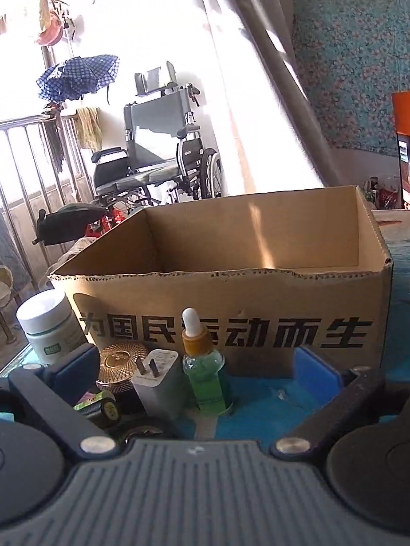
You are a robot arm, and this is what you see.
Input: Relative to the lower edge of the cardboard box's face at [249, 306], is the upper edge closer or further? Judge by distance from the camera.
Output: Closer
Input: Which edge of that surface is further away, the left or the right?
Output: The left edge
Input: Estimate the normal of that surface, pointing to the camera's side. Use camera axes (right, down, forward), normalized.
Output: x=-0.31, y=0.51, z=-0.80
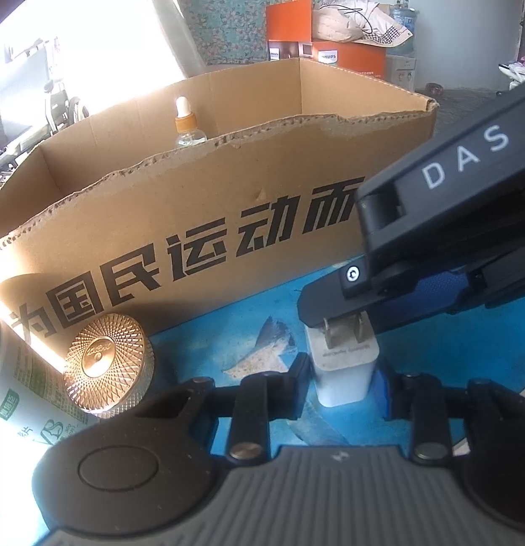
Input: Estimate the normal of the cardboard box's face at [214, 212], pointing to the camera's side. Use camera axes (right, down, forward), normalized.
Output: x=0.32, y=0.68, z=-0.66
